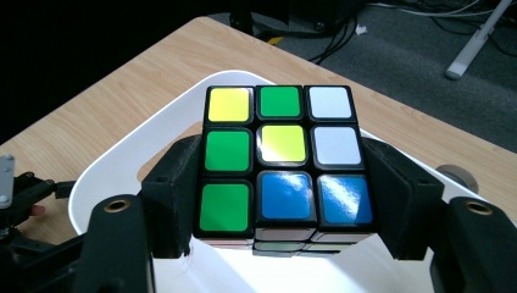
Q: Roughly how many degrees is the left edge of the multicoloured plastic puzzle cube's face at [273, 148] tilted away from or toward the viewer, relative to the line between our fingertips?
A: 1 degree away from the viewer
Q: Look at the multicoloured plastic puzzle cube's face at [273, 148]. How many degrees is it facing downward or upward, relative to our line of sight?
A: 28 degrees upward
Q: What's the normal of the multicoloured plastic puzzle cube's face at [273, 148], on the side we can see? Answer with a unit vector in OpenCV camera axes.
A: x=-0.01, y=-0.47, z=-0.88
